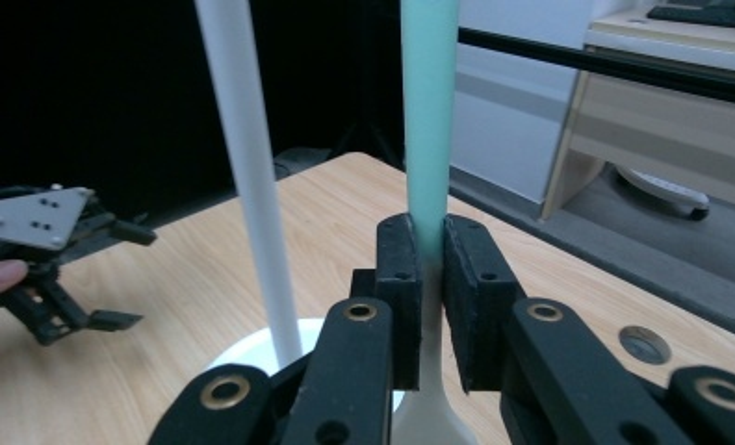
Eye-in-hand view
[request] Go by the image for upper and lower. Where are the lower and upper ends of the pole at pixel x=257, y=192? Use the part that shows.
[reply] x=291, y=365 and x=220, y=0
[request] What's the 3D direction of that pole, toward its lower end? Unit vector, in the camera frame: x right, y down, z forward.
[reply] x=0.00, y=0.80, z=0.60
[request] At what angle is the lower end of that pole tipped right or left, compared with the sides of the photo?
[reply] Right by 11 degrees.
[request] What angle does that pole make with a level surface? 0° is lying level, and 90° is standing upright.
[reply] 88 degrees.
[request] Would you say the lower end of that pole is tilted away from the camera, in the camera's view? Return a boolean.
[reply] True
